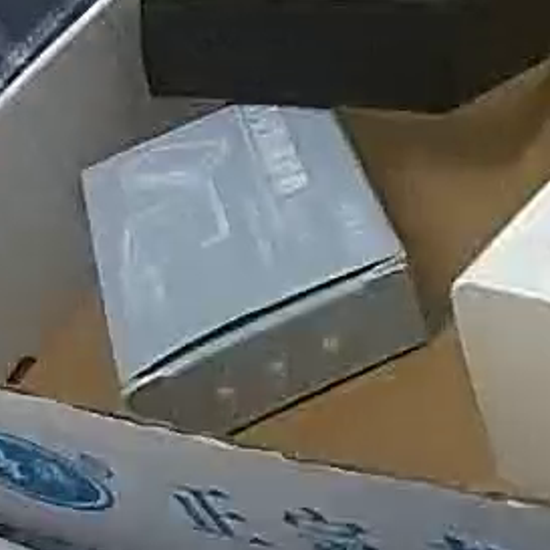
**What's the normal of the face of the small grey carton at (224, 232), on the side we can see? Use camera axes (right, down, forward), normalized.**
(-0.33, -0.72, -0.61)

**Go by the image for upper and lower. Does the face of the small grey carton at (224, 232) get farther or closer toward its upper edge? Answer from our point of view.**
farther

